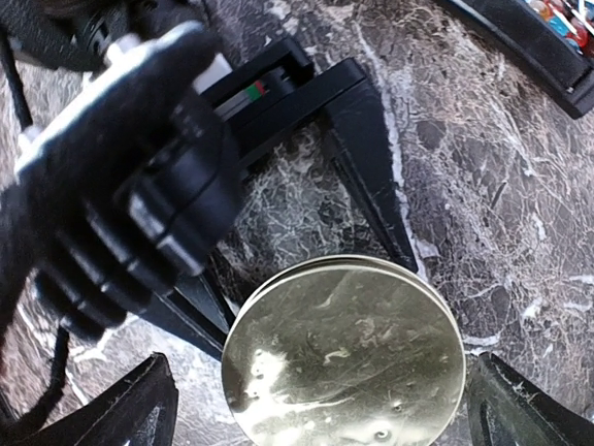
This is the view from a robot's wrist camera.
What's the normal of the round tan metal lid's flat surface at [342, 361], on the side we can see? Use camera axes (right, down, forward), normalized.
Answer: [-0.12, 0.03, -0.99]
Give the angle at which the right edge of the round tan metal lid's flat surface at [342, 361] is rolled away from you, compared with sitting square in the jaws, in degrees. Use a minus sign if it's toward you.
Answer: -2
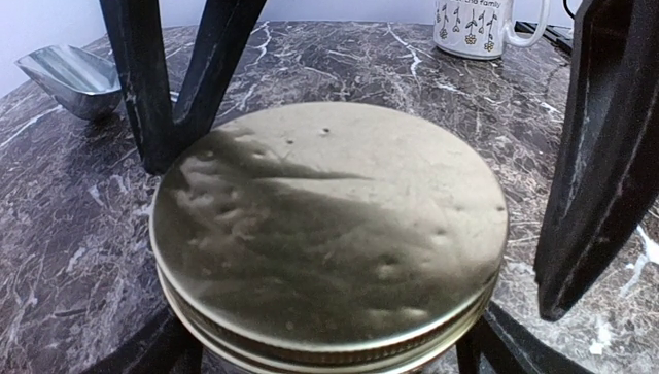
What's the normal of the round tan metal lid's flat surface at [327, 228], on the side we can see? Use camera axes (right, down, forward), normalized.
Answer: [0.00, -0.75, -0.66]
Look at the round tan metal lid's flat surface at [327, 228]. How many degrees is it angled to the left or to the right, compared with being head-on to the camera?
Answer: 0°
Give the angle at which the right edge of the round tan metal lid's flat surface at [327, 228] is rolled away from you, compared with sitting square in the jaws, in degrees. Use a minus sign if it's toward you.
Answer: 1
